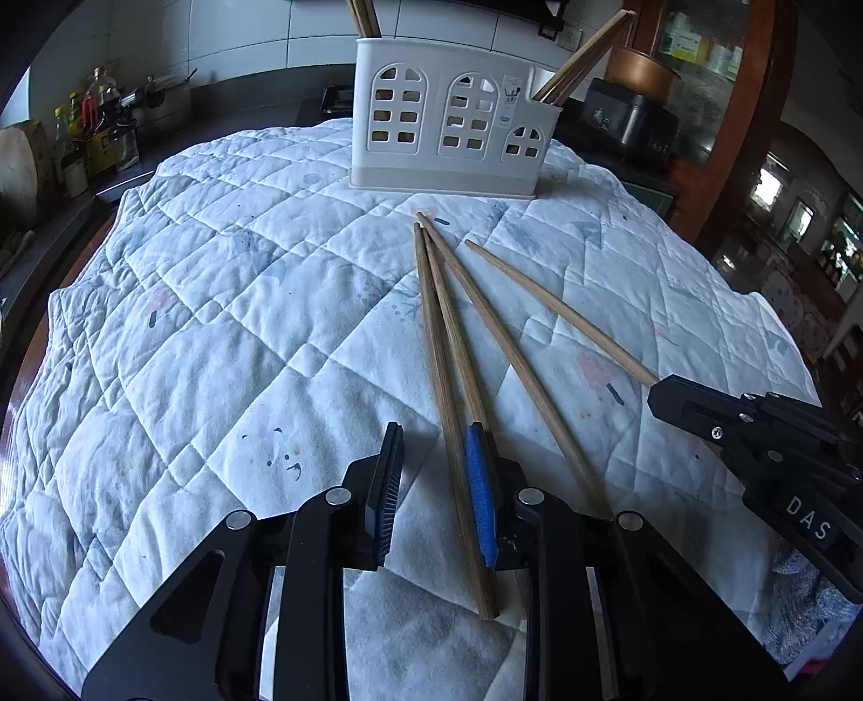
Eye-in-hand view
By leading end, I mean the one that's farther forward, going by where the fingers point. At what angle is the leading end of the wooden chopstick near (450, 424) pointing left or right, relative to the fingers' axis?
9 deg left

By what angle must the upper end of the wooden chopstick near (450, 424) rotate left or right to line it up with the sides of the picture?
Turn it 10 deg right

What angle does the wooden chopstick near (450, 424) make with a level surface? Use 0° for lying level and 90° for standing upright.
1 deg

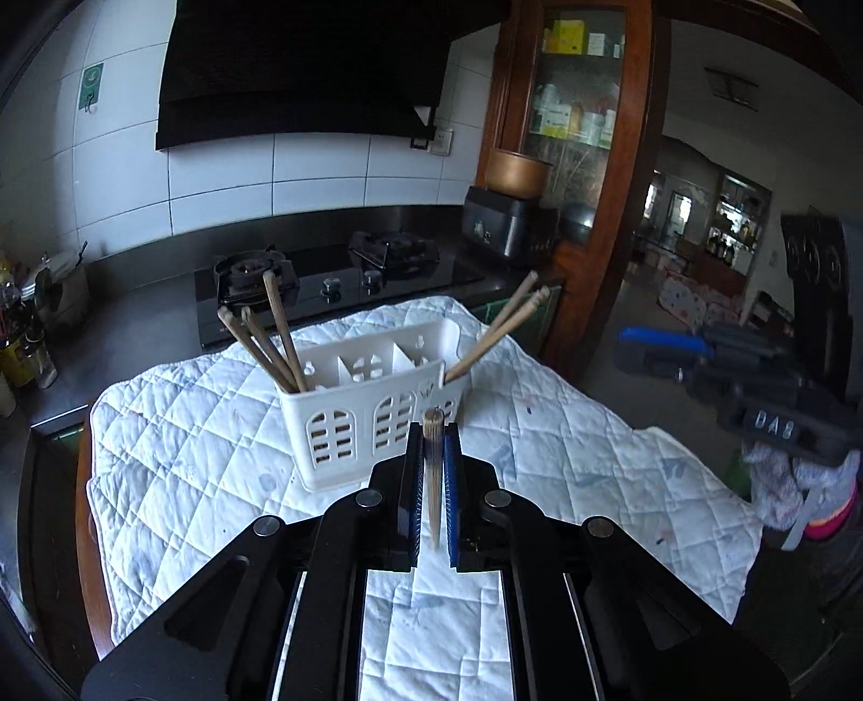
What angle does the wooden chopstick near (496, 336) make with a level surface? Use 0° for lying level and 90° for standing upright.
61 deg

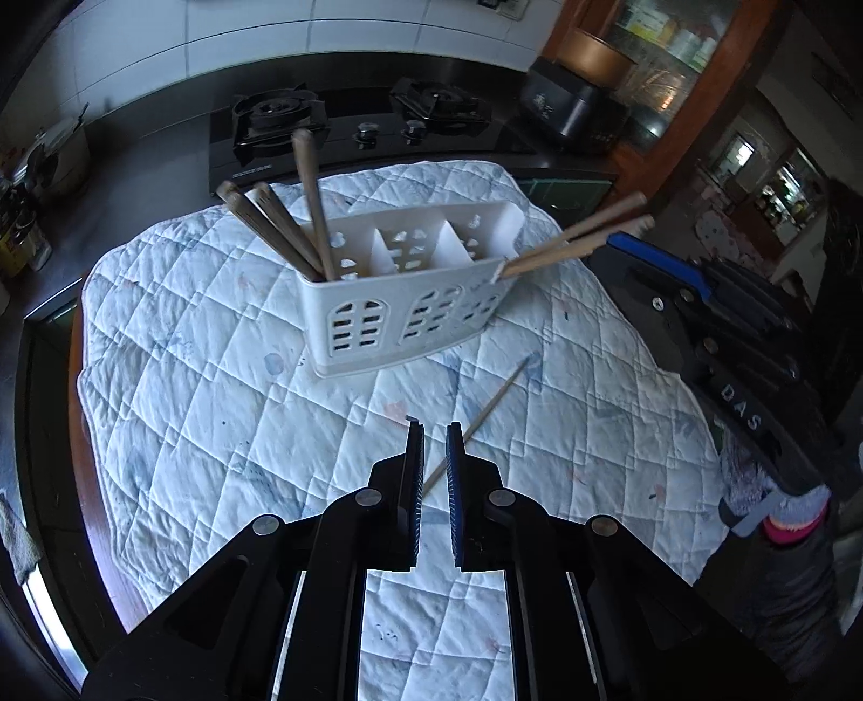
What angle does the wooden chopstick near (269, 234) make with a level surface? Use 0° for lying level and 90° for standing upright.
65 deg

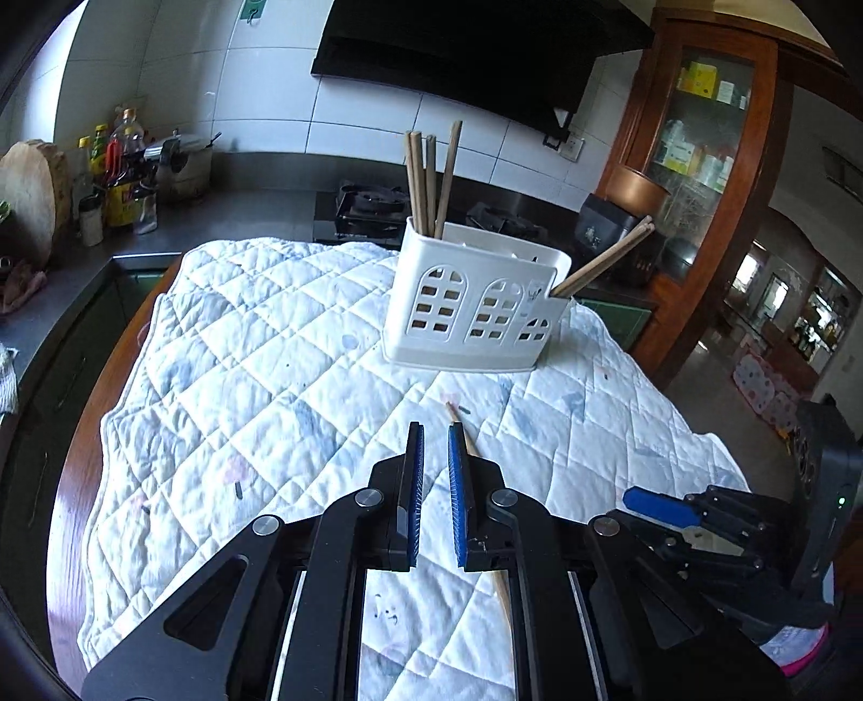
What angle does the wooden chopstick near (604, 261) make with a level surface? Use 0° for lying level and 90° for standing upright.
62 deg

